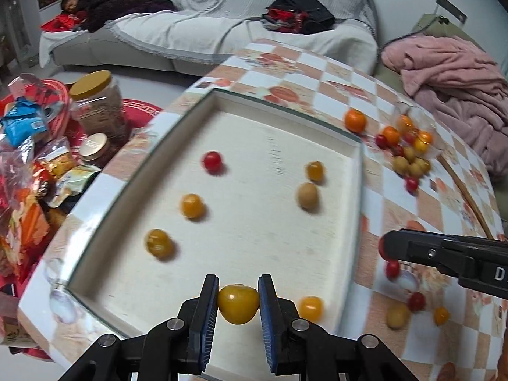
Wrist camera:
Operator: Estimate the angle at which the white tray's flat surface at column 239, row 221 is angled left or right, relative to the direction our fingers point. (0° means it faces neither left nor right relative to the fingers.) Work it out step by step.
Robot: Normal (right, down, forward): (0.14, -0.57, -0.81)
Fingers: (-0.08, -0.12, 0.99)
Result: Right by 5 deg.
